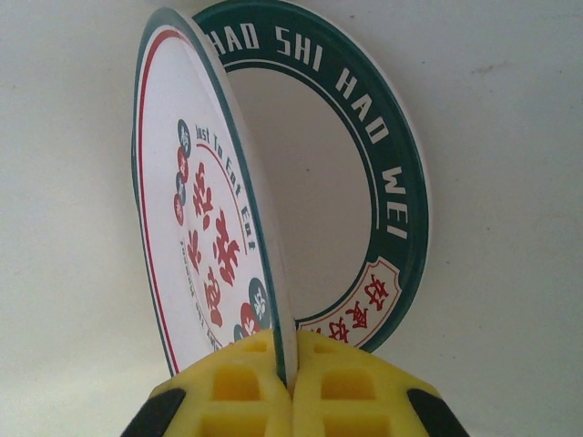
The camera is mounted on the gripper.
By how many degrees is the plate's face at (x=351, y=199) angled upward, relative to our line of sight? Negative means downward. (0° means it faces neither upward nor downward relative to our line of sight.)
-12
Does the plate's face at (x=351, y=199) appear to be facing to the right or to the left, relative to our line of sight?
To the left
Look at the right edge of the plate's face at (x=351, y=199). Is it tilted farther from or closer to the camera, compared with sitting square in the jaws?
Closer to the camera
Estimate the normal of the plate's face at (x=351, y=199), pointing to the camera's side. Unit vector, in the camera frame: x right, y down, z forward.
(-0.58, 0.24, -0.78)
